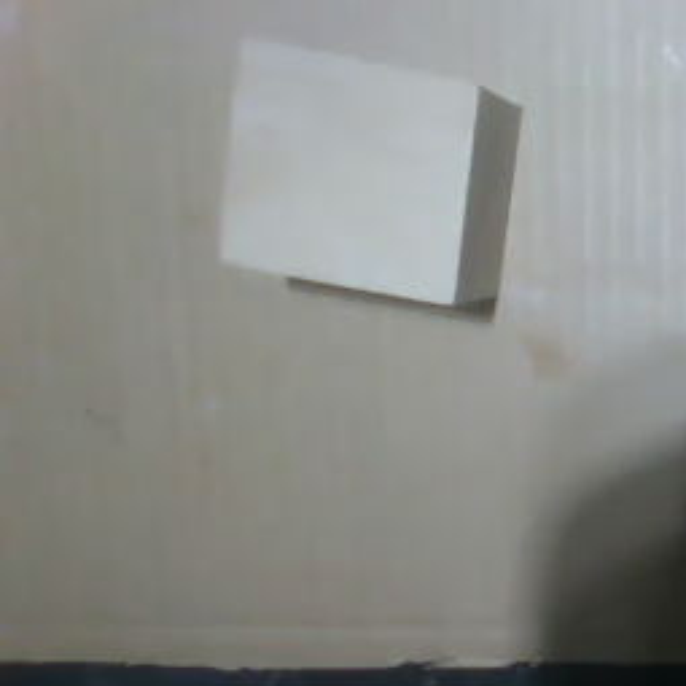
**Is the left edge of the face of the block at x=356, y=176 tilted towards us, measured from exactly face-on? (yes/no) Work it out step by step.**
Normal (right, down, forward): x=-0.29, y=0.11, z=-0.95
Result: No.

